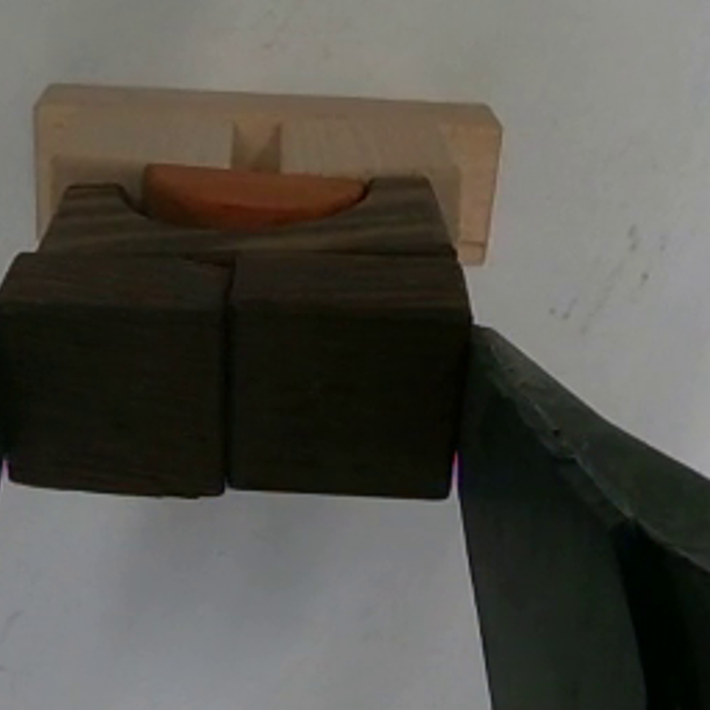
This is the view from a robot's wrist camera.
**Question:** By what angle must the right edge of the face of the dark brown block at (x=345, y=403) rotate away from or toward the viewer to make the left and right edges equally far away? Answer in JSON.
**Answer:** {"turn": "none", "degrees": 0}

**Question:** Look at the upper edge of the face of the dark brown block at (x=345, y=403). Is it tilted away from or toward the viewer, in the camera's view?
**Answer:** toward

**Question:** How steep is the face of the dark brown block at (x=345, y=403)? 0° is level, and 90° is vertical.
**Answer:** 4 deg

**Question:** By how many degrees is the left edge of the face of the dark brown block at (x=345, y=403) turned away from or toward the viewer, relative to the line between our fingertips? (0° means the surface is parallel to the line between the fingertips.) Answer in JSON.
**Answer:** {"direction": "away", "degrees": 3}

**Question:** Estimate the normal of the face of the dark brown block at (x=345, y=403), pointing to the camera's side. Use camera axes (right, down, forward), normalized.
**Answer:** x=0.01, y=0.46, z=-0.89

